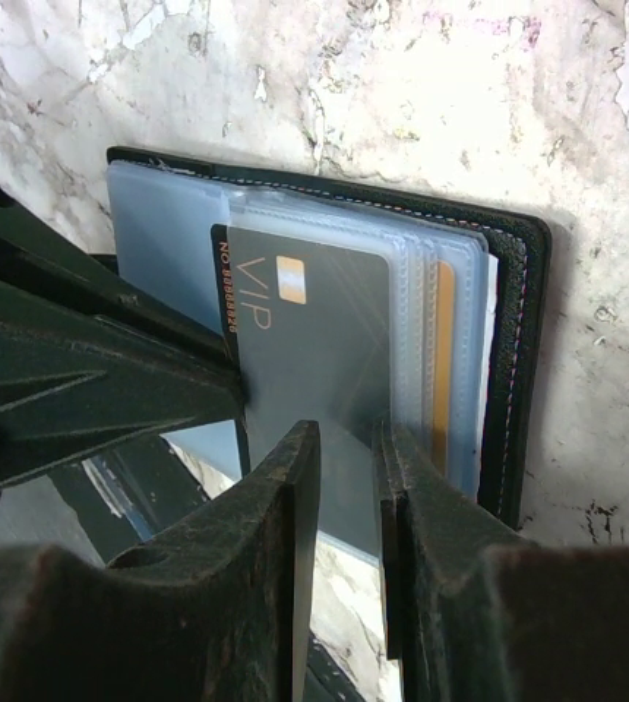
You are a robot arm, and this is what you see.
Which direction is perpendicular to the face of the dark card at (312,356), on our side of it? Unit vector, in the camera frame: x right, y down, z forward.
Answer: x=-0.65, y=0.36, z=-0.67
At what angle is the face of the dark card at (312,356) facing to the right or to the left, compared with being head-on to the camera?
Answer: Left by 44°
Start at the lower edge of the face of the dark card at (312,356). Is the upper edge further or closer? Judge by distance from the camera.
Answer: Closer
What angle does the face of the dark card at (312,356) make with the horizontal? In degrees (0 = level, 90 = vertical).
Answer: 7°
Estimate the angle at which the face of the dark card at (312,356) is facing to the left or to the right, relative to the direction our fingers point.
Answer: Left by 38°
